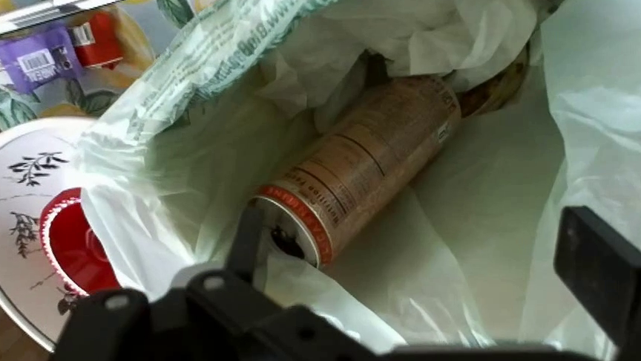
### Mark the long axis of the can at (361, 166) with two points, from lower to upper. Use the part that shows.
(279, 249) and (444, 82)

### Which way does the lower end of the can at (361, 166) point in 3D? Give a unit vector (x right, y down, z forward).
(-0.60, 0.58, -0.56)

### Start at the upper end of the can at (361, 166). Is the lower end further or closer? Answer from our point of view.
closer

